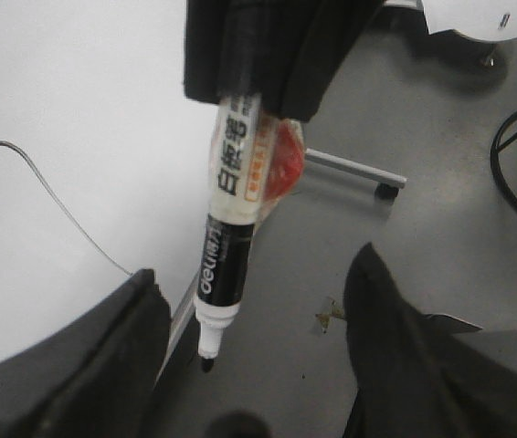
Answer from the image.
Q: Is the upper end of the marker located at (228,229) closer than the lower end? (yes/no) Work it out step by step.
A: Ends: upper (249,93); lower (206,371)
Axis, lower to upper (right, down, forward): (0.16, -0.90, -0.39)
Result: Yes.
